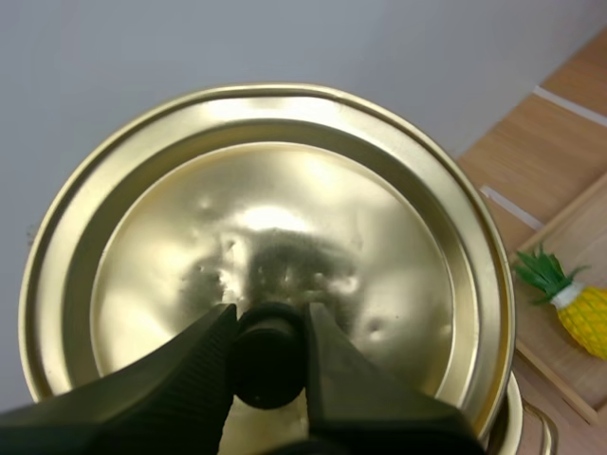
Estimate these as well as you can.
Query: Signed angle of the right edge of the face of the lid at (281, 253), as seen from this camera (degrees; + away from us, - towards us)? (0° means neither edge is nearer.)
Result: -4
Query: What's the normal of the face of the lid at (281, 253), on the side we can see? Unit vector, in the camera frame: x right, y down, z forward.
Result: (-0.02, 0.04, -1.00)
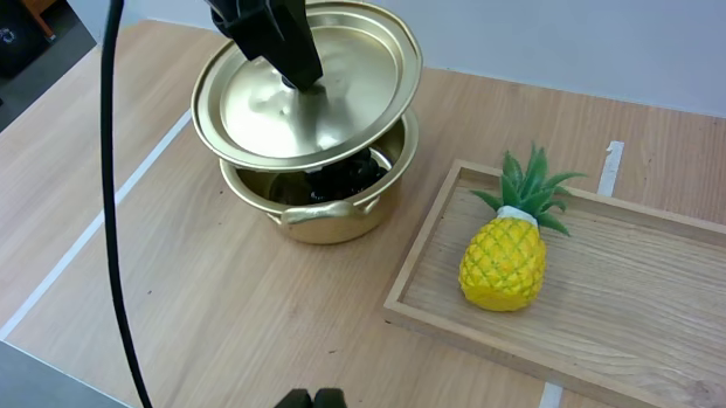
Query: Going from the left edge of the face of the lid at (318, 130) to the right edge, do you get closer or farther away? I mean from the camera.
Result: closer
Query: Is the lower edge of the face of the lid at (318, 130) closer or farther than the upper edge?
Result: closer
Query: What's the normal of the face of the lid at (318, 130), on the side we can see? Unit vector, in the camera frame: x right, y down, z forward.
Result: (-0.15, -0.58, -0.80)
